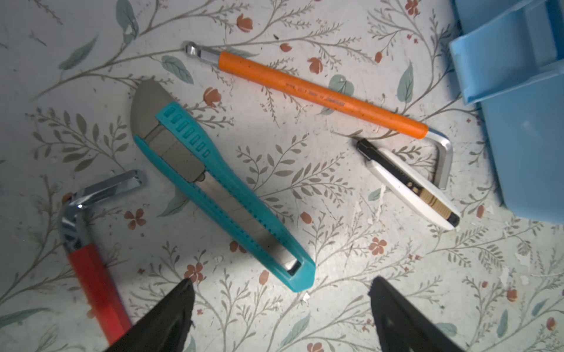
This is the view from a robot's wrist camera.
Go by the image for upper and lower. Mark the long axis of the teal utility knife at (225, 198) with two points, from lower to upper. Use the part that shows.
(310, 286) and (125, 94)
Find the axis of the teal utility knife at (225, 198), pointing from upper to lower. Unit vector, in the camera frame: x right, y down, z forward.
x=0.67, y=0.72, z=0.18
